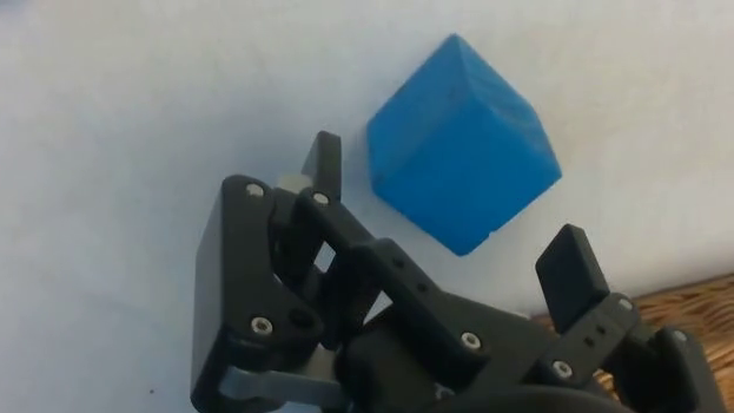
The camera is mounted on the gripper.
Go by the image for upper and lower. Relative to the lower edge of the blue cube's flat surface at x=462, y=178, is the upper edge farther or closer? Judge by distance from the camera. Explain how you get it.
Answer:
Normal (right, down, forward): [-0.06, 0.61, -0.79]
Result: closer
